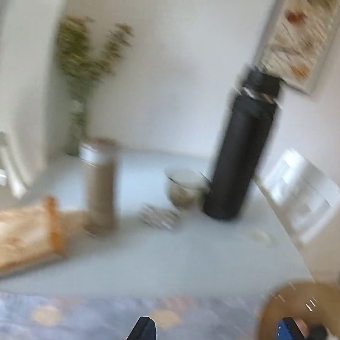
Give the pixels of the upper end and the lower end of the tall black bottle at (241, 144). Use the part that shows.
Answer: (265, 69) and (218, 220)
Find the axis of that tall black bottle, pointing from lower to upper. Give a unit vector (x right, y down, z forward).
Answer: (0.15, -0.92, -0.35)
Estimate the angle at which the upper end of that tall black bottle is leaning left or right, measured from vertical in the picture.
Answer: Right by 18 deg
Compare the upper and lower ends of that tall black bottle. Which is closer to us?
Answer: The upper end
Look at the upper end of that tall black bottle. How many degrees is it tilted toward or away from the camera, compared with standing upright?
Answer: Away from the camera by 2 deg
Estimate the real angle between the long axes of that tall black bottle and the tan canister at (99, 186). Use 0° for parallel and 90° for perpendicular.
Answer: 3 deg
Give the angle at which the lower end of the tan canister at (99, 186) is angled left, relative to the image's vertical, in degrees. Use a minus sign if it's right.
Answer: -1
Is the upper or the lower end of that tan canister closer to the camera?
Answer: The upper end
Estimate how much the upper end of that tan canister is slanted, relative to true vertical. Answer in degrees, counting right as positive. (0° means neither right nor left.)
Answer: -1
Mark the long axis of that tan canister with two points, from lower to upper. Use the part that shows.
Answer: (102, 234) and (100, 138)
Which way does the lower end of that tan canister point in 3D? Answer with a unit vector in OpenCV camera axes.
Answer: (-0.14, 0.91, 0.40)
